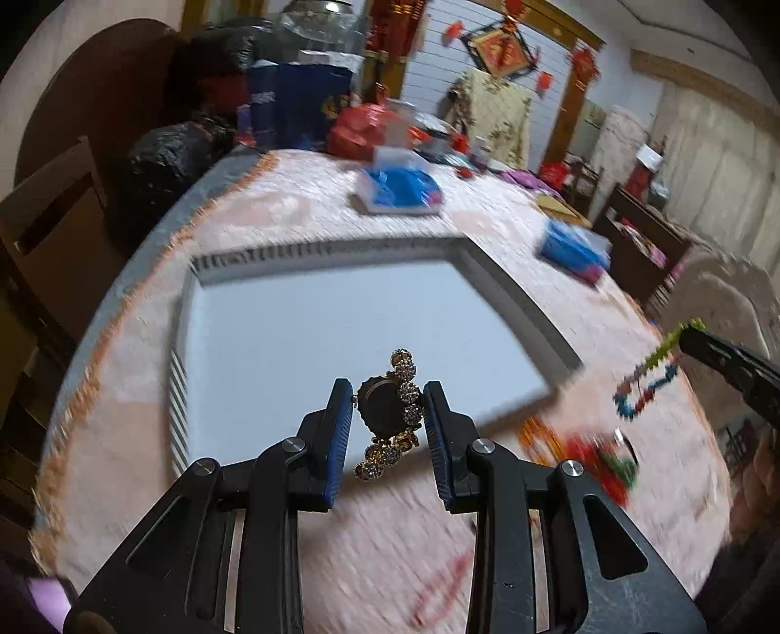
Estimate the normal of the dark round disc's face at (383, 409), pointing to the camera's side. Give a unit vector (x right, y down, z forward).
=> [0.04, -0.12, -0.99]
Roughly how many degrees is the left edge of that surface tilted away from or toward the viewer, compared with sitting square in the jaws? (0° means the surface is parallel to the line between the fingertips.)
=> toward by 1 deg
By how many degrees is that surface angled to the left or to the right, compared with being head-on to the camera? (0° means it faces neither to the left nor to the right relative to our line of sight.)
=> right by 1 deg
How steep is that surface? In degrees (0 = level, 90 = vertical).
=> 39 deg
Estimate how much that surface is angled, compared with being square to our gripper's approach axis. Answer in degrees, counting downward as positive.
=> -22
